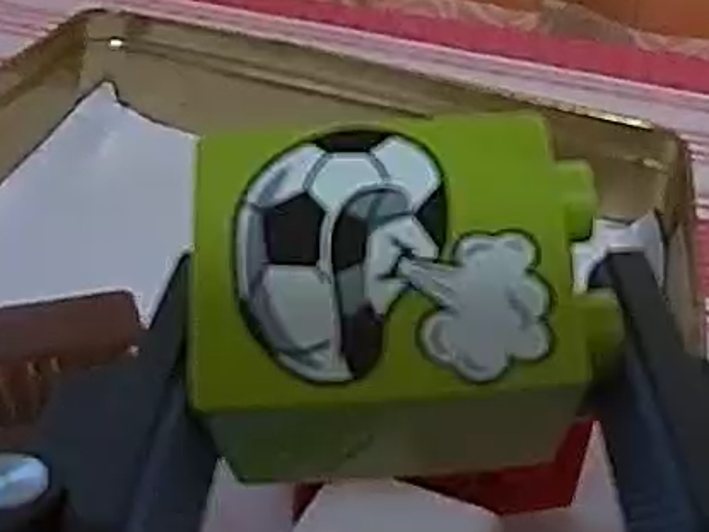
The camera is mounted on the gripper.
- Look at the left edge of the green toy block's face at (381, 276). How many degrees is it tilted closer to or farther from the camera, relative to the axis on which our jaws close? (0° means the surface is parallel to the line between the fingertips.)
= 0°.
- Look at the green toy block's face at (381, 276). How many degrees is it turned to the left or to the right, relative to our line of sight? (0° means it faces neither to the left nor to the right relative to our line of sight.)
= 0°.
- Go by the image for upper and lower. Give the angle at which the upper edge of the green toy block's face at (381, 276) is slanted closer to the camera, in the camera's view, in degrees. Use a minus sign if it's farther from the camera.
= -24
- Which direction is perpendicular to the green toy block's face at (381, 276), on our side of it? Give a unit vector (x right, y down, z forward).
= x=-0.02, y=-0.42, z=-0.91
